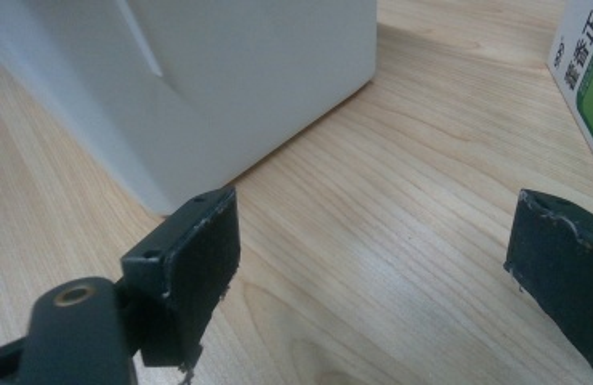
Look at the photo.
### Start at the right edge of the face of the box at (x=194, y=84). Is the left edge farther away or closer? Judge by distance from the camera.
closer

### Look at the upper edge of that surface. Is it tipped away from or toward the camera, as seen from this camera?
toward

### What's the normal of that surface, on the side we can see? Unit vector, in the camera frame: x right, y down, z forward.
(0.66, 0.50, -0.57)

